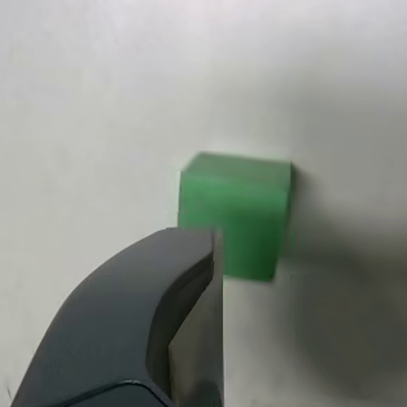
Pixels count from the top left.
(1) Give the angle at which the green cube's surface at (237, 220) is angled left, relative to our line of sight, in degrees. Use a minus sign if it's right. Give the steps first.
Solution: Normal (right, down, forward): x=-0.13, y=0.27, z=-0.95
Result: 4
